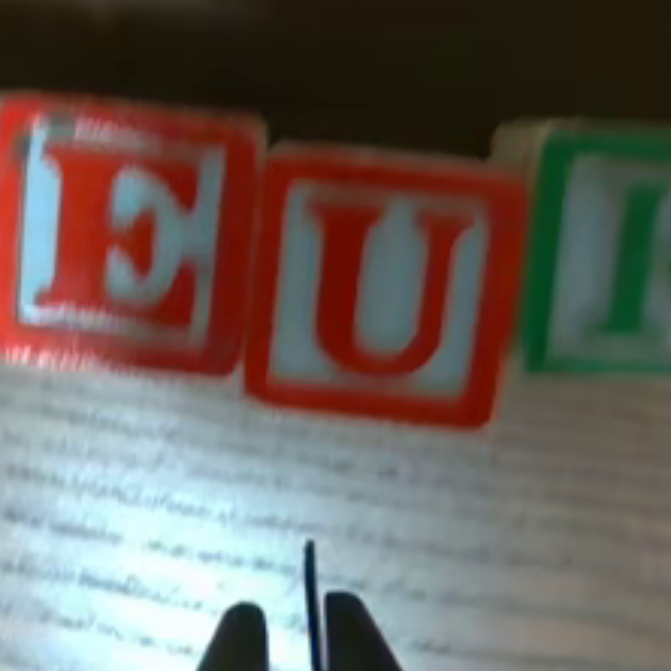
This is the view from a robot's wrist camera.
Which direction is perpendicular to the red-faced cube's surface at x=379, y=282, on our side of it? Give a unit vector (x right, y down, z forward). [0.02, 0.20, -0.98]
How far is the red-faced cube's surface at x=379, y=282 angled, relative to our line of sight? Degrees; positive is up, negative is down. -9
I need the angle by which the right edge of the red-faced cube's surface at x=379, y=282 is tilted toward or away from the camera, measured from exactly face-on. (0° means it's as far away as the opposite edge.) Away by 4 degrees.
